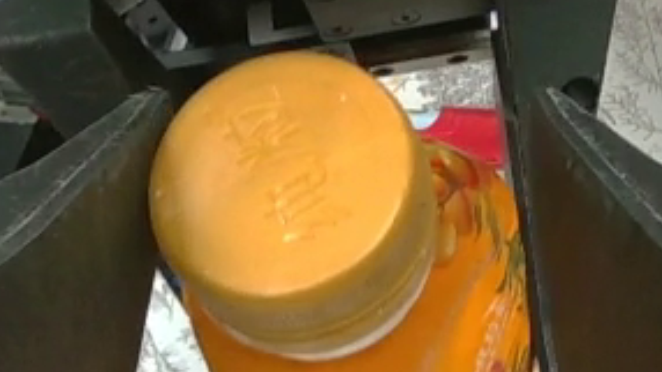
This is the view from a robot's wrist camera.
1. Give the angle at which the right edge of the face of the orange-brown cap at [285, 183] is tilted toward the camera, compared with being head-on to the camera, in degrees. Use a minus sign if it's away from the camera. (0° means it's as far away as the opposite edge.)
16
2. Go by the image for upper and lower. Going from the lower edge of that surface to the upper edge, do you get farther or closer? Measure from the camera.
Farther.
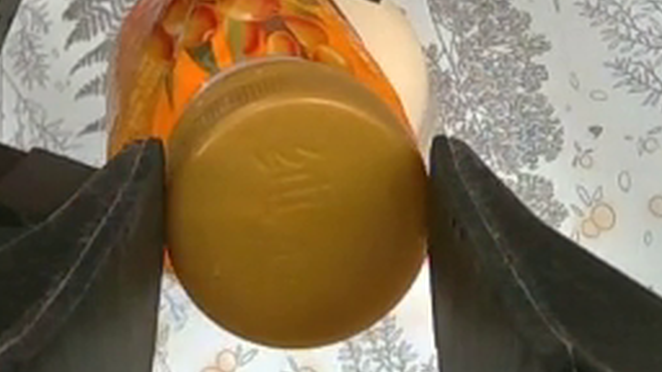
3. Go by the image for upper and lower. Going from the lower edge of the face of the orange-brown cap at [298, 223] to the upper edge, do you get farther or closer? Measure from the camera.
Closer.
